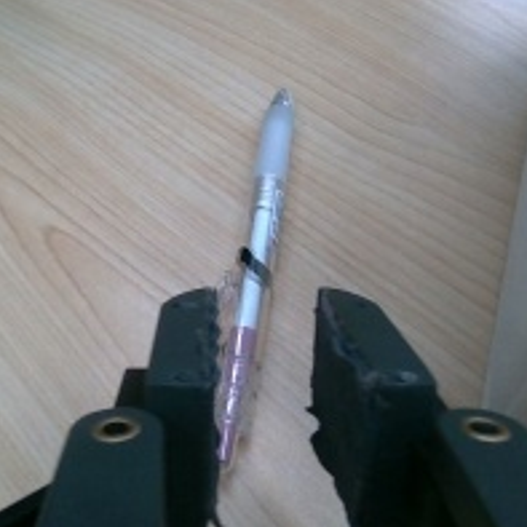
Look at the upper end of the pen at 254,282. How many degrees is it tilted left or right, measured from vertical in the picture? right by 9 degrees
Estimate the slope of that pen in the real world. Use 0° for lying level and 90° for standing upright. 1 degree
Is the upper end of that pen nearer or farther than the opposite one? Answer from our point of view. farther
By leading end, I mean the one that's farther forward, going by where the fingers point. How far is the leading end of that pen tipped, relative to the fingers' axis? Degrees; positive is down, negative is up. -38
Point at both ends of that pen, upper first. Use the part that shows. 284,89 and 225,469
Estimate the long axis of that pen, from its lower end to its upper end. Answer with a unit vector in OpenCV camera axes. x=0.11, y=-0.78, z=0.62
